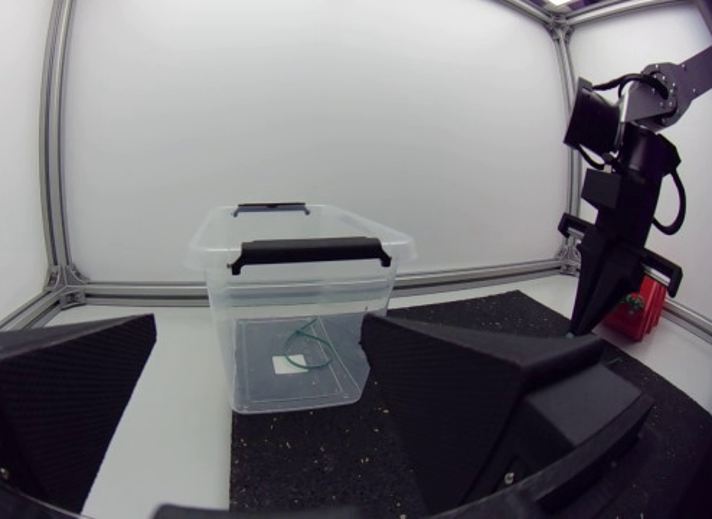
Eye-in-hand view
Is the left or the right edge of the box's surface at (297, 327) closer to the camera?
left

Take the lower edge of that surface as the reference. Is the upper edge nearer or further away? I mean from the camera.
nearer

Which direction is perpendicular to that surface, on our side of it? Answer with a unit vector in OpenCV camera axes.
(0.31, 0.43, -0.85)

